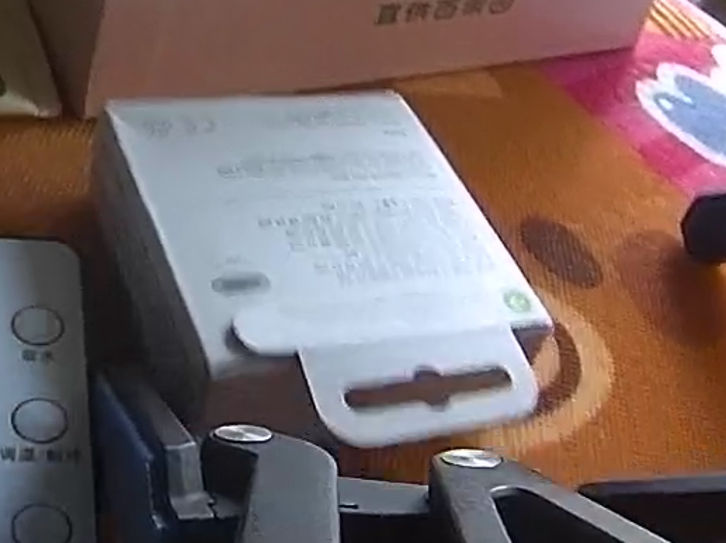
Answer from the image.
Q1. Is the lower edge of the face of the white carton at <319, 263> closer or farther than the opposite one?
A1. closer

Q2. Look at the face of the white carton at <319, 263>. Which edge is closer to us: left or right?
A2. the left edge

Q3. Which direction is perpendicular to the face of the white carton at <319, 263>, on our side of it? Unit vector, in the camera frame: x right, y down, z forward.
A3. x=0.28, y=-0.71, z=-0.64

